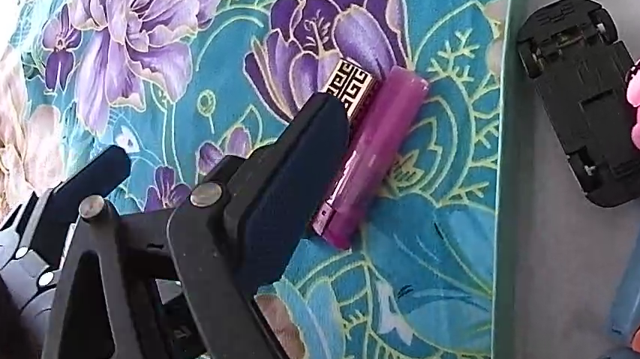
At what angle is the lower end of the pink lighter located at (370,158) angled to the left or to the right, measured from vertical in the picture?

Left by 26°.

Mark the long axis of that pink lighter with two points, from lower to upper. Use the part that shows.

(330,244) and (412,72)

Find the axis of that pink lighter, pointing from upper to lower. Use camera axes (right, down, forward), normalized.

x=-0.45, y=0.88, z=0.12

